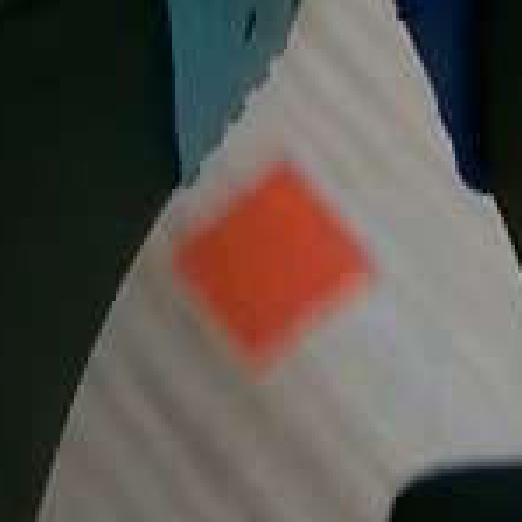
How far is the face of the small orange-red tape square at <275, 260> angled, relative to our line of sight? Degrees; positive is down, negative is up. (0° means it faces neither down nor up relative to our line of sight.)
7
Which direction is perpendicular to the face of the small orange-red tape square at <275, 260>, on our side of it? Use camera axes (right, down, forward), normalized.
(-0.06, 0.13, -0.99)
